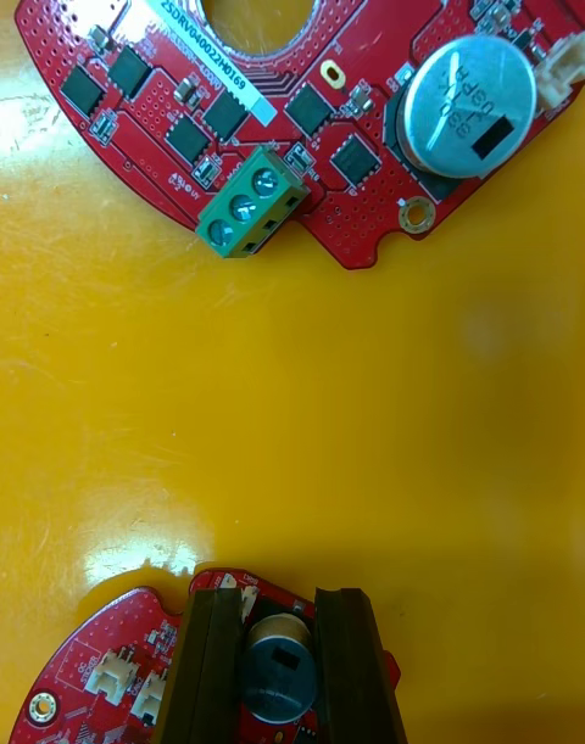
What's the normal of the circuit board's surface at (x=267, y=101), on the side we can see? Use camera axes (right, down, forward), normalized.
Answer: x=-0.11, y=0.38, z=-0.92
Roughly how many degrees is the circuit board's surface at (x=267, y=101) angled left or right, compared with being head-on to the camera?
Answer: 9 deg left
